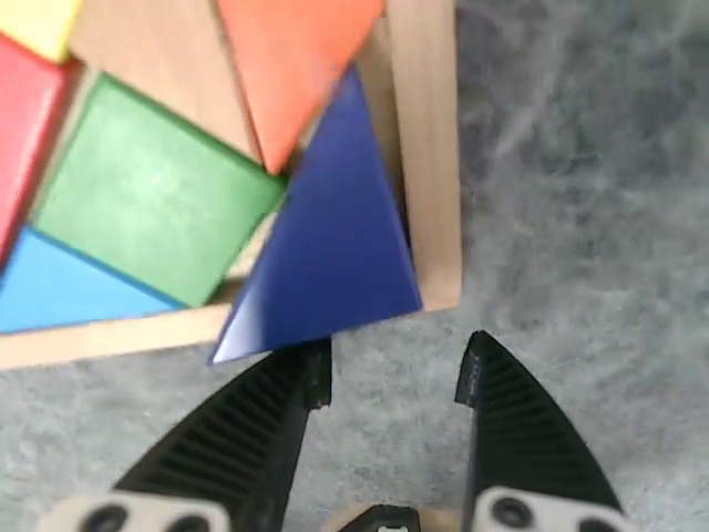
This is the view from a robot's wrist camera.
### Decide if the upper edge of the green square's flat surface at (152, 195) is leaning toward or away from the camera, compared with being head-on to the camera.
toward the camera

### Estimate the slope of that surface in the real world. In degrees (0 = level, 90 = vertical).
1 degree

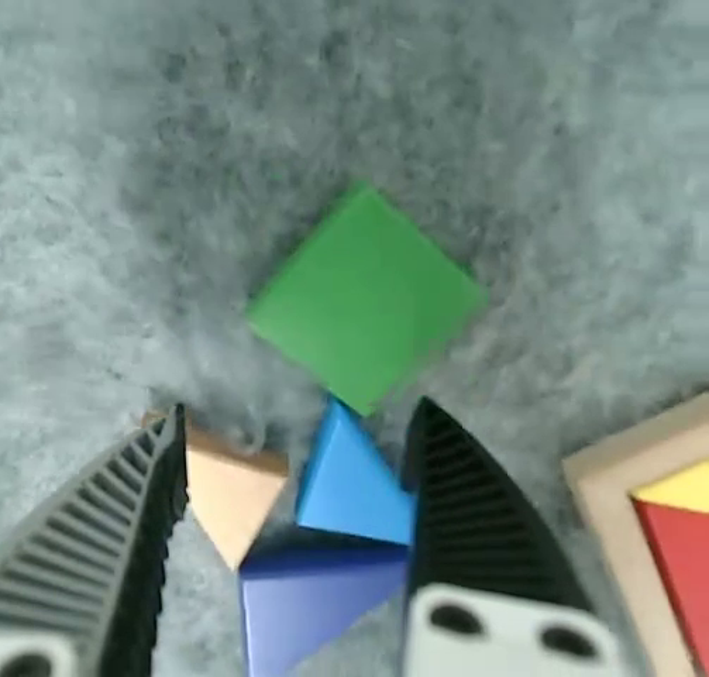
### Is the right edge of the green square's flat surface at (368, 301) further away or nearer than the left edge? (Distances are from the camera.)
further away

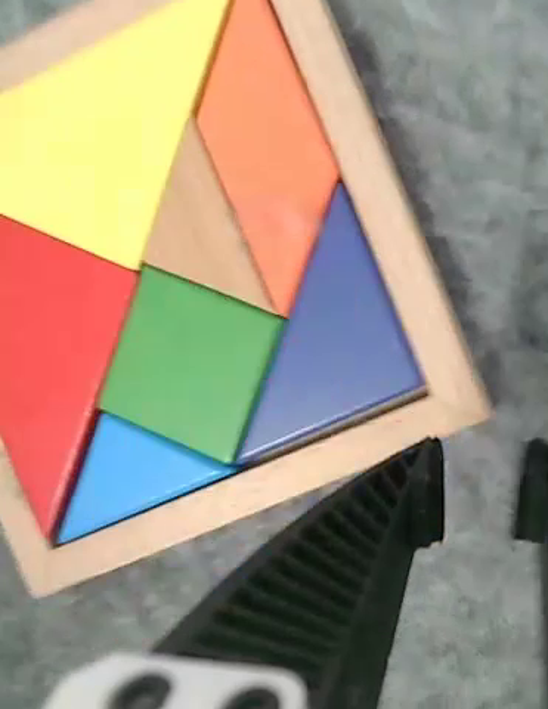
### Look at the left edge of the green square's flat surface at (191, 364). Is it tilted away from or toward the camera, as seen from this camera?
away from the camera

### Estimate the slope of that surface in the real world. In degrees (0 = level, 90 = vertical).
2 degrees

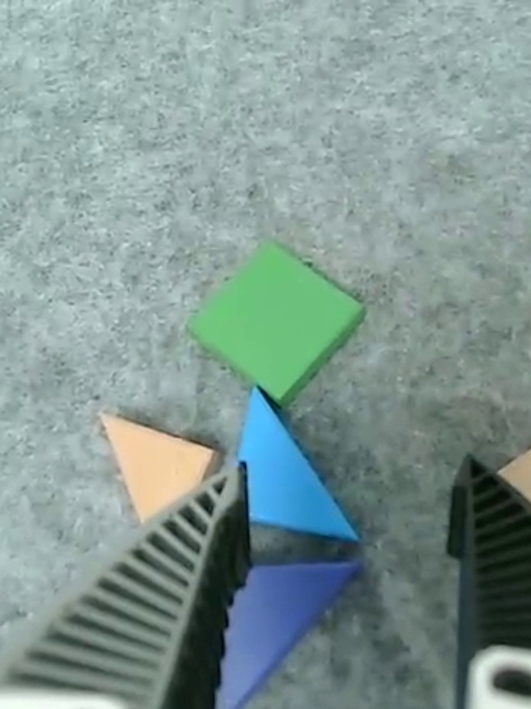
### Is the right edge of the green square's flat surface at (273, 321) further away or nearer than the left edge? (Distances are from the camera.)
nearer

